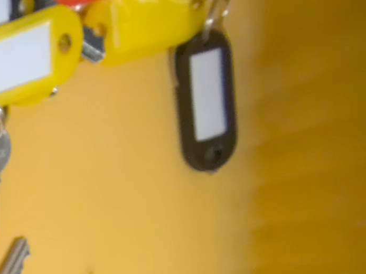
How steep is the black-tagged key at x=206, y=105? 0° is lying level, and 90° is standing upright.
3°
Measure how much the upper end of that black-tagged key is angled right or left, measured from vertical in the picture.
6° left
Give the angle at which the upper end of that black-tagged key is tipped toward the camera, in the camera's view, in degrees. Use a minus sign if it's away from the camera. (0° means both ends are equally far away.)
0
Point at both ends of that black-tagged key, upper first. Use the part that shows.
x=199, y=33 and x=213, y=171
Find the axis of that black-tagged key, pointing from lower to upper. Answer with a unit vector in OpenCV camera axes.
[-0.23, -0.97, -0.04]
